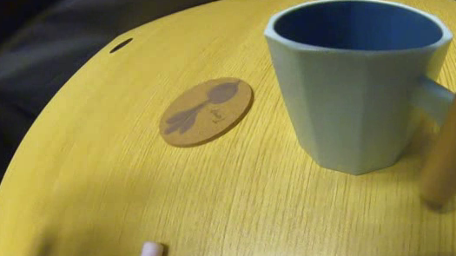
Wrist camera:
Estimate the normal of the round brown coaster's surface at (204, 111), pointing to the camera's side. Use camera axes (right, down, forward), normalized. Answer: [-0.40, -0.60, -0.70]
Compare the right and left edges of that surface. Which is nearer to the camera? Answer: the right edge
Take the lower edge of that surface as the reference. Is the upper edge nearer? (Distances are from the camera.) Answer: nope
